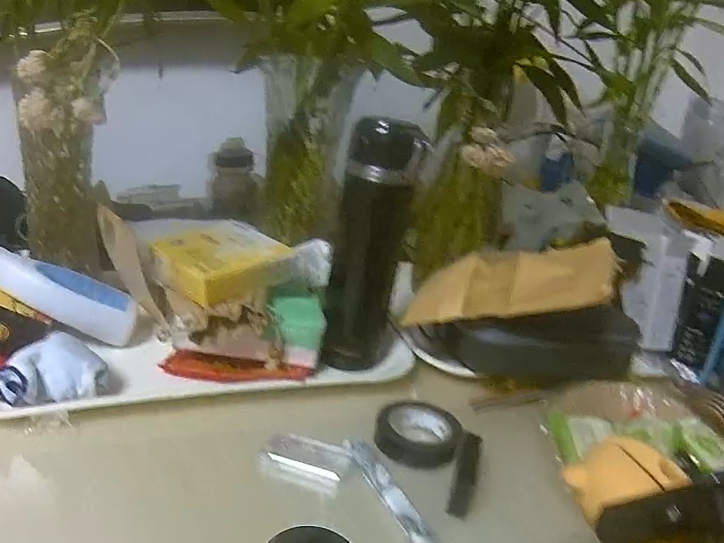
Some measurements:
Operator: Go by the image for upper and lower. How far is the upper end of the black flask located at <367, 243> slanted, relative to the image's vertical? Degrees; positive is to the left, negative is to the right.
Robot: -9
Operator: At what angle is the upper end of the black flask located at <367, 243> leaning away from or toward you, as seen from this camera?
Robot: 20 degrees toward me.
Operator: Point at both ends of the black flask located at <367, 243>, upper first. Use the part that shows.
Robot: <387, 118> and <349, 370>
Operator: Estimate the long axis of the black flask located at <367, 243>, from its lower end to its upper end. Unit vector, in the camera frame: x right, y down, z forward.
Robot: (0.13, -0.92, -0.37)
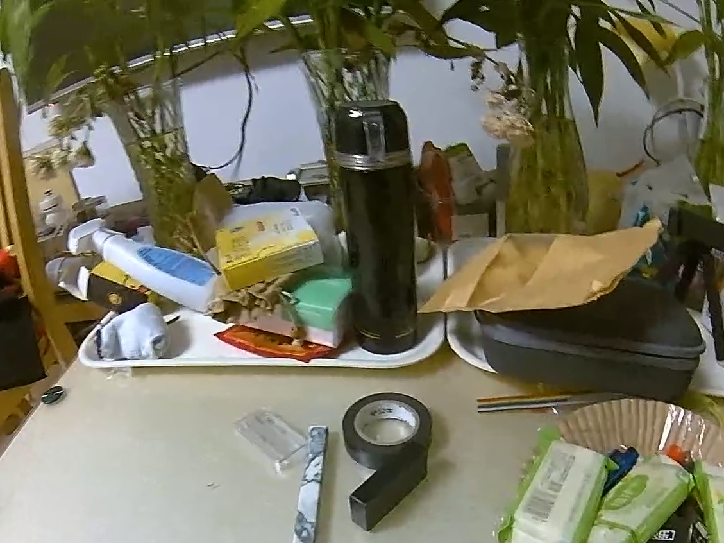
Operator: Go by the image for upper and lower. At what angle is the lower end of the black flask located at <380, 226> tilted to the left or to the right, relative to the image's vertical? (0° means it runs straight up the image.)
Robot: 4 degrees to the right.
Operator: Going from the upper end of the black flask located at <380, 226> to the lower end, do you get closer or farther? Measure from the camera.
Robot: Farther.
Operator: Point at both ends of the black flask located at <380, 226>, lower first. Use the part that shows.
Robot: <387, 354> and <369, 101>
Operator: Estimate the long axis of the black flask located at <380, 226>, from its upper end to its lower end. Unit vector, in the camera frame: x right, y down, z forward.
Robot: (0.06, 0.87, 0.48)
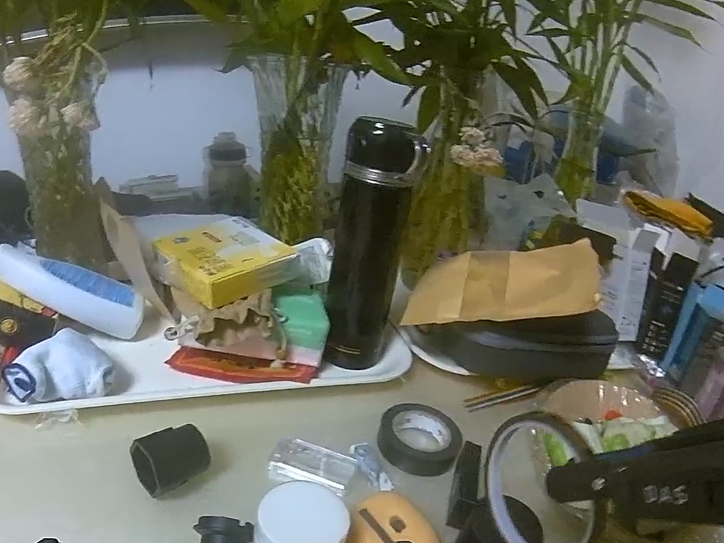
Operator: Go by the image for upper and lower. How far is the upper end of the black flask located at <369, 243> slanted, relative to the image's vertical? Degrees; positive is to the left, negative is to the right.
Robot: -10
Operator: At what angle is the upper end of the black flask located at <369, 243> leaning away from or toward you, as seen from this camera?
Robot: 22 degrees toward me.
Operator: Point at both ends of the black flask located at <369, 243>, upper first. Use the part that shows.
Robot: <387, 119> and <346, 368>
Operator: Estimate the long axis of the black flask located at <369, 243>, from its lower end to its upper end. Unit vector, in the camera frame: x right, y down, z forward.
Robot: (0.17, -0.90, -0.40)
